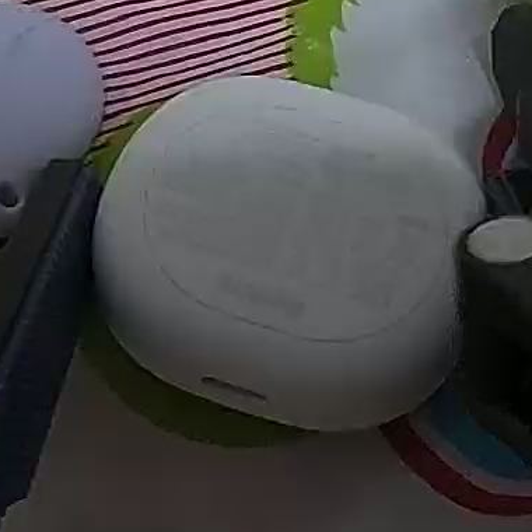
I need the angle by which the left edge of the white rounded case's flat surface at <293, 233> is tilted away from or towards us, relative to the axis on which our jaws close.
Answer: 1° away from us
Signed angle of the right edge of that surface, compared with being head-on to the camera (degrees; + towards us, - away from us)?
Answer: 0
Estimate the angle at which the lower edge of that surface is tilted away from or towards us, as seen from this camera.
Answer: 21° towards us
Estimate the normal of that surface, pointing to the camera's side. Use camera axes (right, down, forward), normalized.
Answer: (-0.02, -0.32, -0.95)
